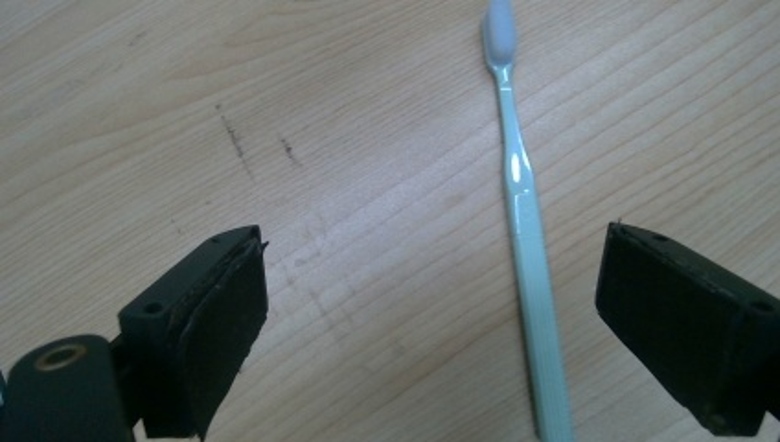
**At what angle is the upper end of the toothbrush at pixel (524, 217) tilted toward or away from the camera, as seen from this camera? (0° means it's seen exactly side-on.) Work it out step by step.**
Ends: upper (489, 1); lower (558, 441)
Axis, lower to upper (right, down, forward): x=-0.11, y=-0.99, z=0.12
Result: 6° away from the camera

